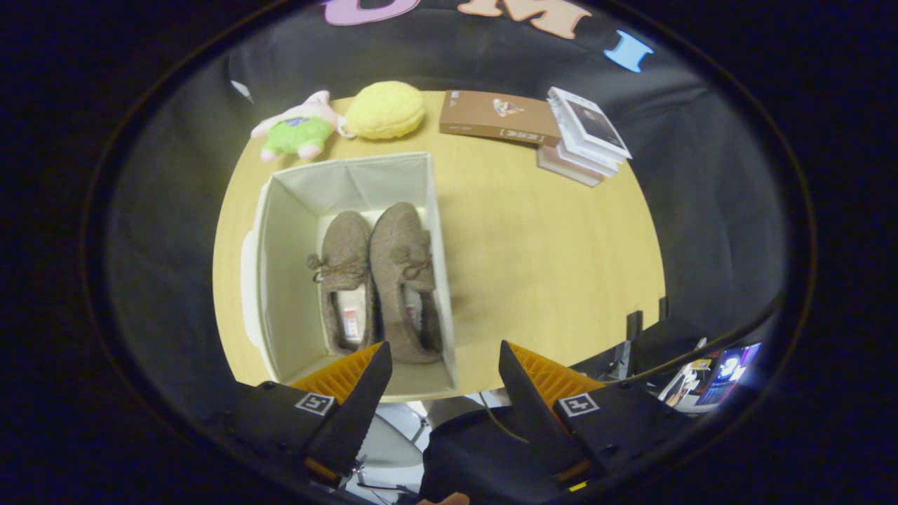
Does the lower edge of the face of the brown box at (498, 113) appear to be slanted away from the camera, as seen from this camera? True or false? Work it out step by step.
Normal (right, down, forward): (-0.01, -0.21, -0.98)
Result: false
